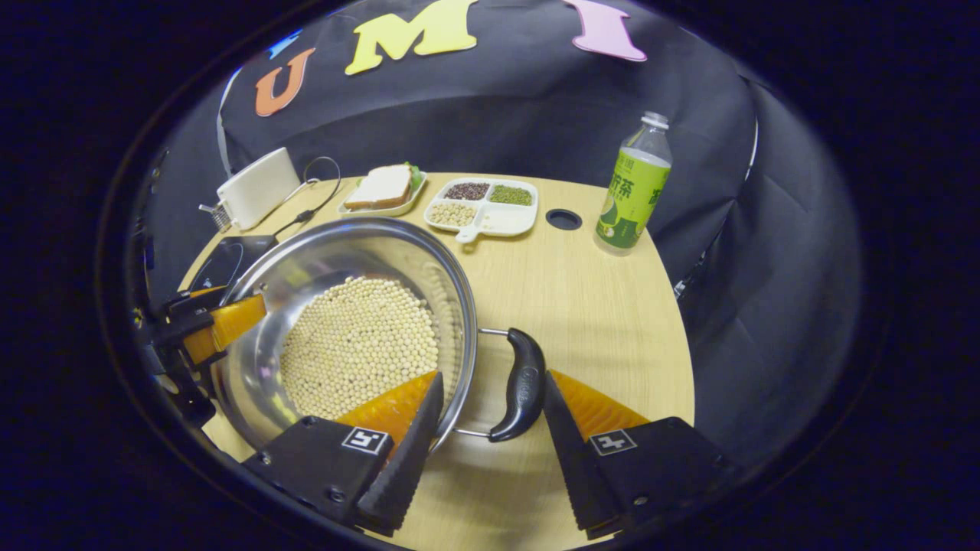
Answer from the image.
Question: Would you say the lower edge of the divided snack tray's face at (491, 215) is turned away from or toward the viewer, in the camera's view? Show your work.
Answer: Normal (right, down, forward): x=-0.02, y=-0.62, z=-0.78
Result: toward

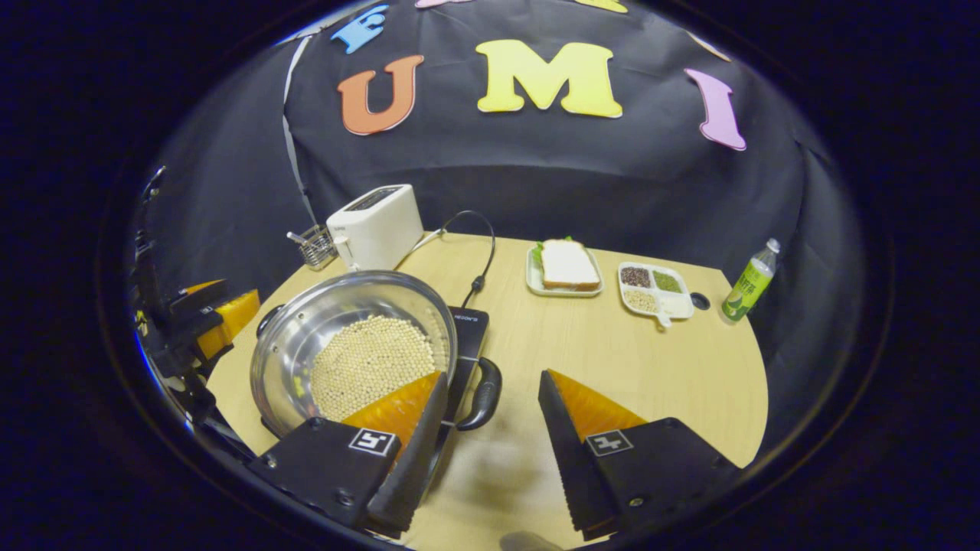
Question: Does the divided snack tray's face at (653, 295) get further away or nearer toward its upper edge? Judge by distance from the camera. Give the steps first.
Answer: Normal (right, down, forward): x=-0.10, y=-0.74, z=-0.66
Result: further away

